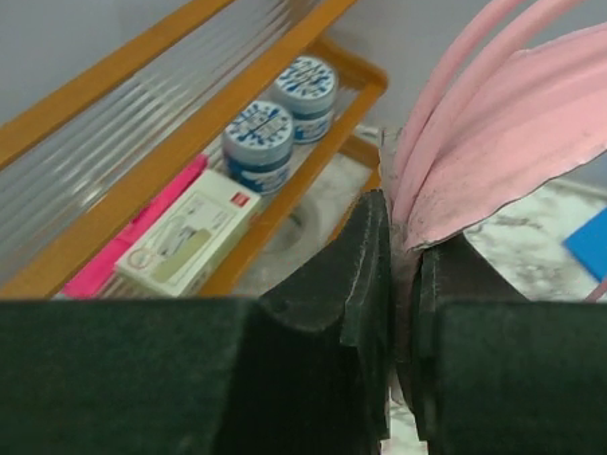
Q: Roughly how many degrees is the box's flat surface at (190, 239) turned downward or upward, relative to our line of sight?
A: 27° upward
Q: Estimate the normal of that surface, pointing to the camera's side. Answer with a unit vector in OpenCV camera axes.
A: x=0.13, y=-0.47, z=-0.87
